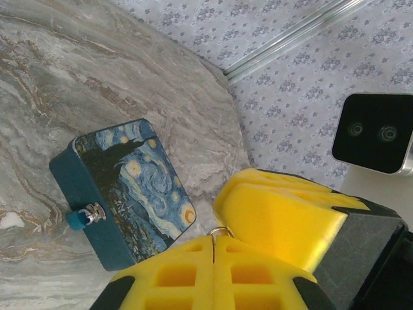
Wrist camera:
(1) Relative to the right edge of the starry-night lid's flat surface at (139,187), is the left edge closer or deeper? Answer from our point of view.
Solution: closer
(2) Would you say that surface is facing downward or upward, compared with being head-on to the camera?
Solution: upward
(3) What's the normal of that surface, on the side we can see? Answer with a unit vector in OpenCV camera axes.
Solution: [0.75, -0.32, -0.58]
